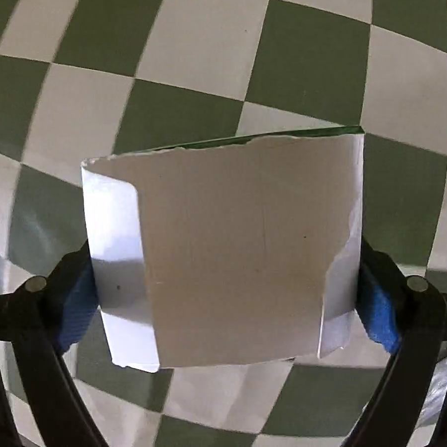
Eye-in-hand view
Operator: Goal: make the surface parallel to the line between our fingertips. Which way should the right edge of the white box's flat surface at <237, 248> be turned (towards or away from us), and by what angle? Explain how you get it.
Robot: Normal (right, down, forward): [0.01, 0.20, -0.98]
Line between the fingertips: [1.00, 0.00, 0.01]
Result: 0°
